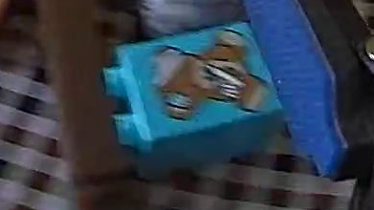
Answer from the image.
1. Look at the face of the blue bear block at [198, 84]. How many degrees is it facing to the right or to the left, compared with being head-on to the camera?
7 degrees right
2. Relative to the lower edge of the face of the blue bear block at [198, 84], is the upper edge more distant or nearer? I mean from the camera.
more distant
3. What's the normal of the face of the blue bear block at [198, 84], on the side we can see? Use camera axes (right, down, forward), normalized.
x=0.09, y=-0.46, z=-0.88
